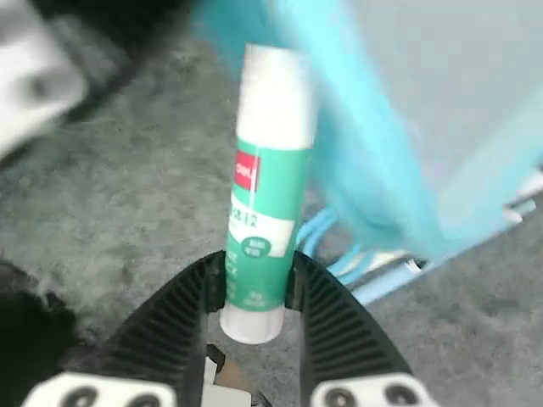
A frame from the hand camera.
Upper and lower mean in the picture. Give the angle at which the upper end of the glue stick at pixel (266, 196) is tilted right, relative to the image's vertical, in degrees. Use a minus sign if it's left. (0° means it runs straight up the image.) 7
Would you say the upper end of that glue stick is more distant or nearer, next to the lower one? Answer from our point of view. nearer
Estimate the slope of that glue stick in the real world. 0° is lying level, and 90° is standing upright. 5 degrees
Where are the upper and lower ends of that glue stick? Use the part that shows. (284, 46) and (249, 344)
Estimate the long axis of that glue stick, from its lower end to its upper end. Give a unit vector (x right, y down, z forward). x=0.12, y=-0.96, z=-0.25
